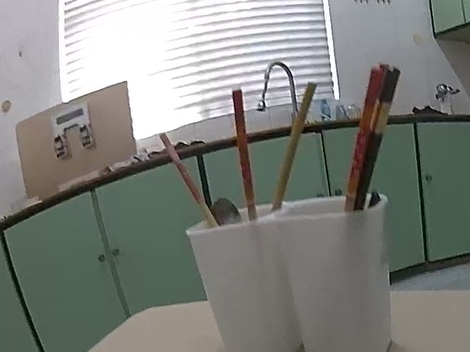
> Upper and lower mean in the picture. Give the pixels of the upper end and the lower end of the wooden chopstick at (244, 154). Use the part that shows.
(236, 89) and (253, 220)
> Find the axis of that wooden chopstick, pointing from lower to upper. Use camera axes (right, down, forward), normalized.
(-0.17, -0.88, -0.45)
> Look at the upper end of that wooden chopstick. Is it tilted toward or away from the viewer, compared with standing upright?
Toward
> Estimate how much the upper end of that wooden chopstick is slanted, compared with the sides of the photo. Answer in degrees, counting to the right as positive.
-7
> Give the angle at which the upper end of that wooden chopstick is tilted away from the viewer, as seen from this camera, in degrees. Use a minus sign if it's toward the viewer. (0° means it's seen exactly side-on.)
-25
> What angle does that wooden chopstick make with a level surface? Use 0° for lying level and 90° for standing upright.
65°
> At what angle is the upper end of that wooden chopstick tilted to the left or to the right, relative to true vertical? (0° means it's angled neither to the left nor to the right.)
2° right
